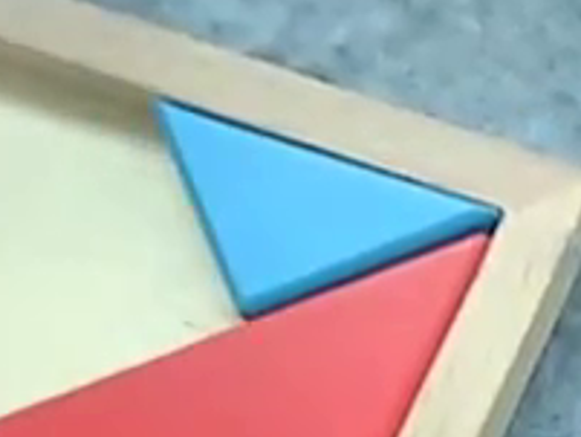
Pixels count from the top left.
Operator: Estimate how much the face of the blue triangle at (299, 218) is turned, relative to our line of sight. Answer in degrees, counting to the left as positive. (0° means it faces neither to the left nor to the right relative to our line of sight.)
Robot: 20
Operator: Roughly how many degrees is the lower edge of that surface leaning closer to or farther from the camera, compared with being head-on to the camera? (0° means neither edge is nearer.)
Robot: closer to the camera by 32 deg
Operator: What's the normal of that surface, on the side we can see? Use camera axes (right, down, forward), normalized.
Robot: [-0.30, -0.51, -0.81]
